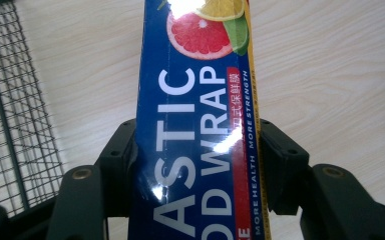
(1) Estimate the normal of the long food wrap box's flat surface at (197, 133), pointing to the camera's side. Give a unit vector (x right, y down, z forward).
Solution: [0.02, -0.29, -0.96]
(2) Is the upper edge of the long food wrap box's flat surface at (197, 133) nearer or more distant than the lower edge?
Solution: more distant
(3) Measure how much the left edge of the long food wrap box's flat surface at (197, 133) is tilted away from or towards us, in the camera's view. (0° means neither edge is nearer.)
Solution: 2° towards
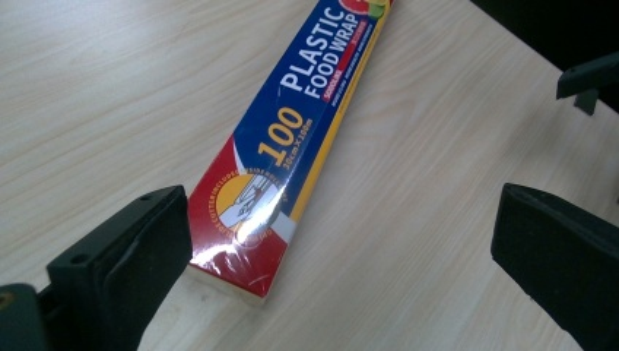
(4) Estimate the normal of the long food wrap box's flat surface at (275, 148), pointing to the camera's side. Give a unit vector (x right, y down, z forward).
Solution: [0.17, -0.43, -0.88]
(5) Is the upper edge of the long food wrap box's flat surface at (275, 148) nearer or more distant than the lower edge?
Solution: more distant
